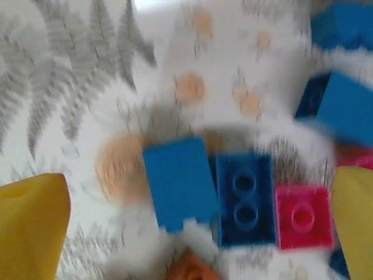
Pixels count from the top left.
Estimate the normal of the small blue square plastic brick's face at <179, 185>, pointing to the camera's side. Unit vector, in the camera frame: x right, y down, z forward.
(0.13, 0.00, -0.99)

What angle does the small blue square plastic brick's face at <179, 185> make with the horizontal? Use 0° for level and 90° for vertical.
1 deg

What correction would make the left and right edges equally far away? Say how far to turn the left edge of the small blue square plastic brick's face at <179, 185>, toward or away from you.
Turn it away from me by 6 deg

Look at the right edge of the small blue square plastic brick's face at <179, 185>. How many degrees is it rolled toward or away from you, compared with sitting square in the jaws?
Away from me by 9 deg

